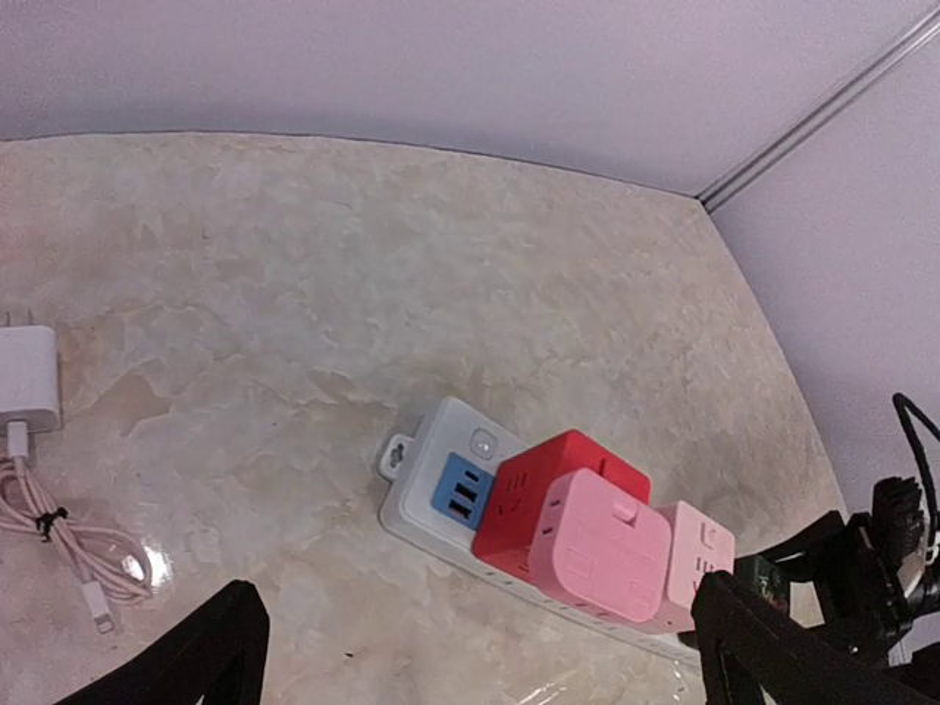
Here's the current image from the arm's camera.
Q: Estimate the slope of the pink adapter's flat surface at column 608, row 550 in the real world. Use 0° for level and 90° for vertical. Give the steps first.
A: Normal (right, down, forward): x=0.48, y=-0.36, z=-0.80
Up: x=0.52, y=-0.44, z=-0.74
Result: 6°
